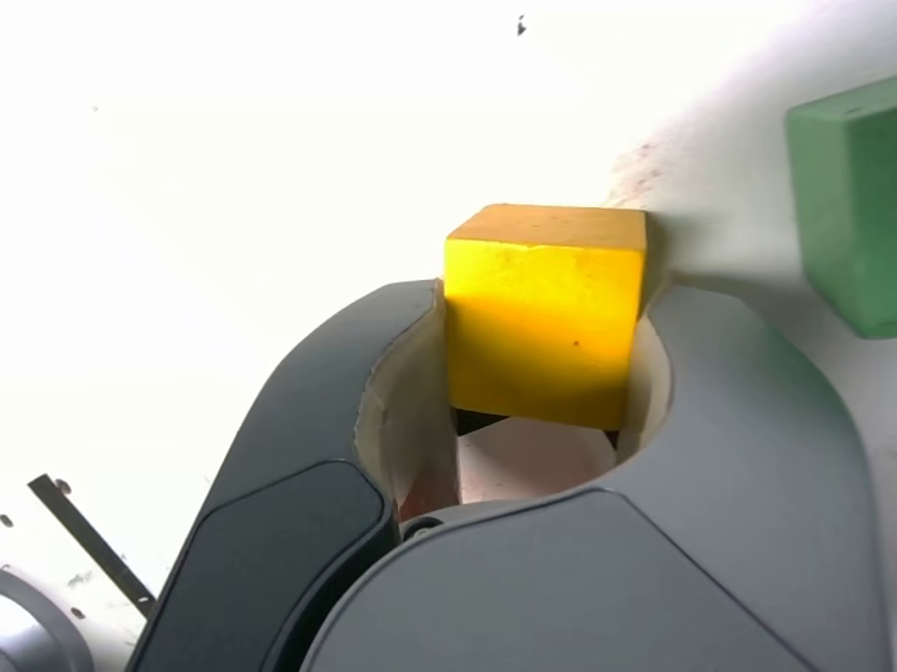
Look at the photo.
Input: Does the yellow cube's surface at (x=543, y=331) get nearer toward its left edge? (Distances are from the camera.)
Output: no
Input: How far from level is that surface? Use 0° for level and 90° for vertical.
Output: 2 degrees
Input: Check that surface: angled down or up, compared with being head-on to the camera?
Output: down
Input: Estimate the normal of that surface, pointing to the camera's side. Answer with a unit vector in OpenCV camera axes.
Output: [-0.32, 0.37, -0.87]
